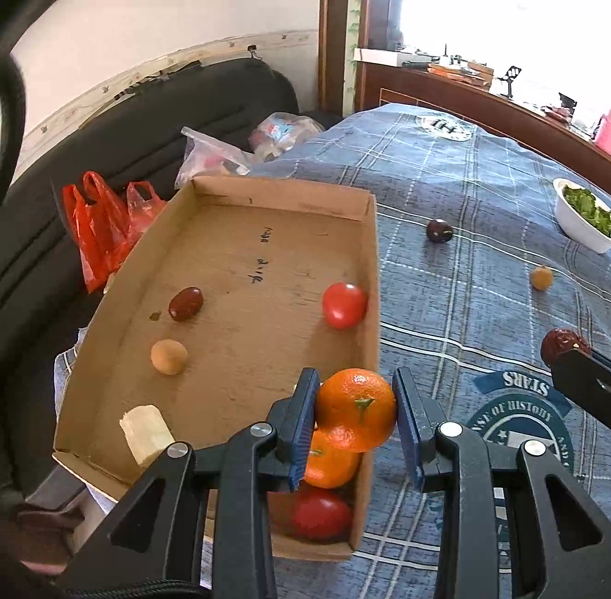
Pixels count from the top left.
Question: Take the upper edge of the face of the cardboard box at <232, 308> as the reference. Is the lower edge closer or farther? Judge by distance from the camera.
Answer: Closer

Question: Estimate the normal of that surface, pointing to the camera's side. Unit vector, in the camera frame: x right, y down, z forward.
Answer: [0.00, -0.58, -0.81]

